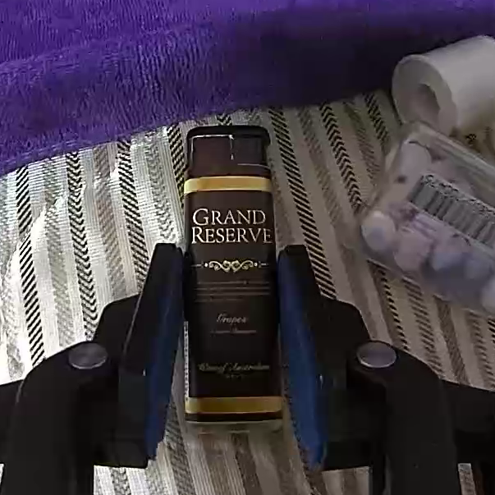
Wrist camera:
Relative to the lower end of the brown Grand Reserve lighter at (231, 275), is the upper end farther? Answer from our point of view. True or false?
true
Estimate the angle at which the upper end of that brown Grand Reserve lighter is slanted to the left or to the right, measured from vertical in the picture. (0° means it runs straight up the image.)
2 degrees to the left
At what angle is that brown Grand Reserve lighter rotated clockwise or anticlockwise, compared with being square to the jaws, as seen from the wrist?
3 degrees anticlockwise
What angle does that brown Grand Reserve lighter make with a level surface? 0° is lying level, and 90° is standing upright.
1 degree
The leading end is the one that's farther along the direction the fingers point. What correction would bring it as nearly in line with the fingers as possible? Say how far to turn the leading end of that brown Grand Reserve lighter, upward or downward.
turn it 49 degrees downward
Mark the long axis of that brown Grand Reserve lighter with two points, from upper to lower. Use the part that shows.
(226, 125) and (237, 424)
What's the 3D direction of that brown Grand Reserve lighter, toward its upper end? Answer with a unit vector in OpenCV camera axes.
x=-0.05, y=-0.97, z=0.22
